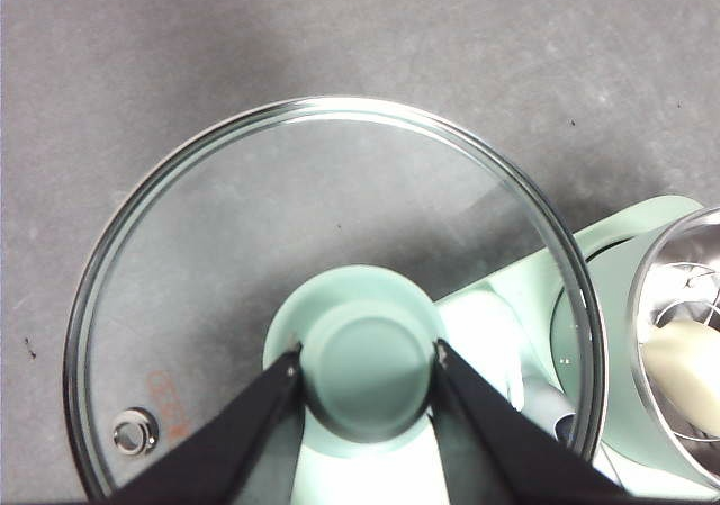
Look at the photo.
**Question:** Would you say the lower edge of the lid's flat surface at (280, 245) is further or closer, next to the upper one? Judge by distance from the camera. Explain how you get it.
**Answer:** Normal (right, down, forward): (0.10, -0.18, -0.98)
Result: closer

